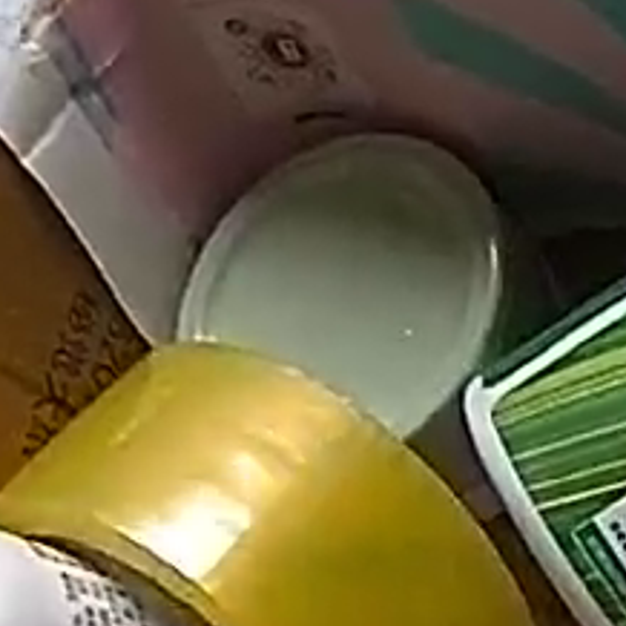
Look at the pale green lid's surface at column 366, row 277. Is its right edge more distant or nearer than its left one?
nearer
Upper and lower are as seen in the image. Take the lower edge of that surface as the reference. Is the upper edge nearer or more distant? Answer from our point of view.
more distant
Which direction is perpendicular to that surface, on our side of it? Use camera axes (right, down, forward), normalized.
x=-0.49, y=-0.38, z=-0.78
